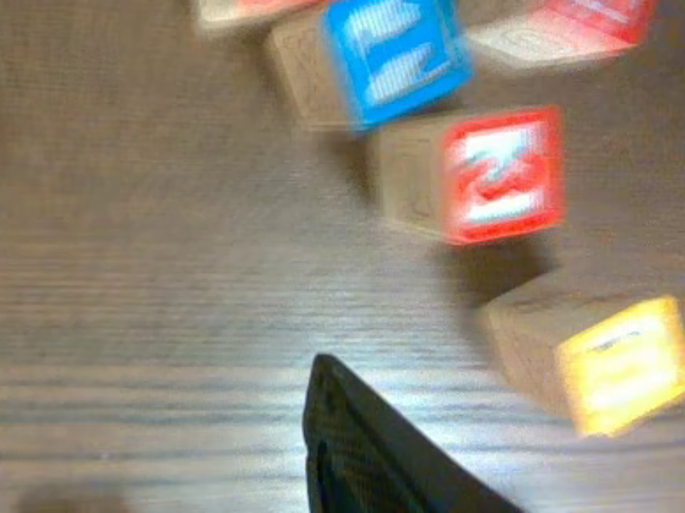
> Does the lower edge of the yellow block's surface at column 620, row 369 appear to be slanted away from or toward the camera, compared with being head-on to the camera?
away from the camera
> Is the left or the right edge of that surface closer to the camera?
the left edge
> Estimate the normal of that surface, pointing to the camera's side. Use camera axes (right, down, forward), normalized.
x=0.48, y=0.21, z=-0.85
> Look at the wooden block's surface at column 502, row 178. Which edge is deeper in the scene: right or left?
the right edge
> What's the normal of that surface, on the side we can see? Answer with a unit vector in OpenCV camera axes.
x=0.50, y=0.20, z=-0.84
